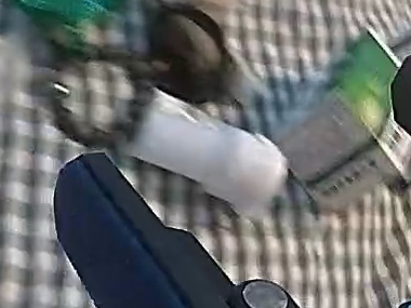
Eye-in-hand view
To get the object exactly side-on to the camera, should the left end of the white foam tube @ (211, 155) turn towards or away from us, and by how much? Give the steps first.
Ends: left (142, 118); right (280, 191)
Axis, right to left (right, down, forward): [-0.88, -0.46, -0.08]
Result: turn it 5° away from us
